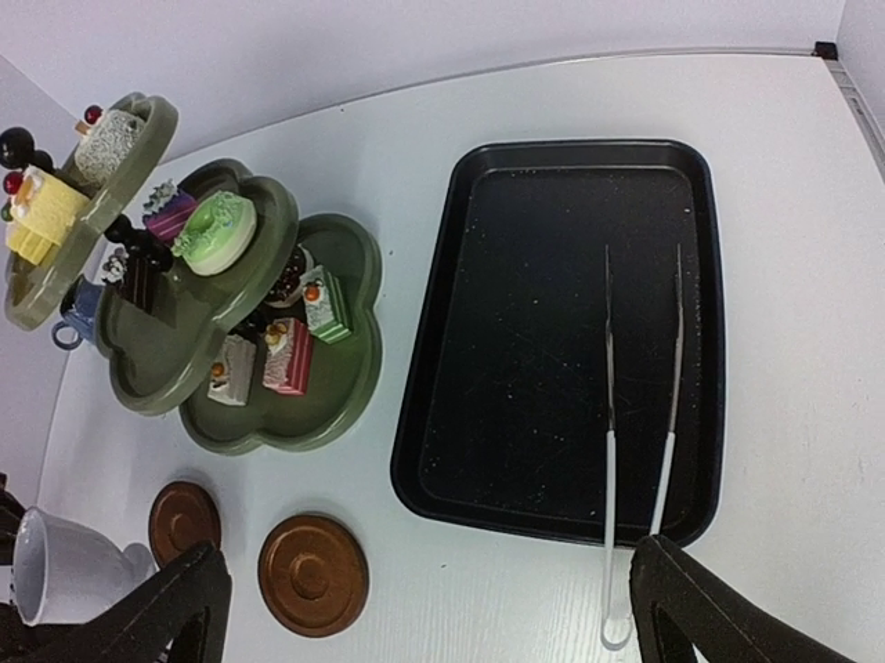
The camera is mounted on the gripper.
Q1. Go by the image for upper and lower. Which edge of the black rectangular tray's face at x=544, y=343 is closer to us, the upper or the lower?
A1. lower

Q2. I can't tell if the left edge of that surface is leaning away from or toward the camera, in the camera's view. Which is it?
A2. away

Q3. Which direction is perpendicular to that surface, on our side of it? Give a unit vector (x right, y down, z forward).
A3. x=-0.33, y=-0.37, z=-0.87

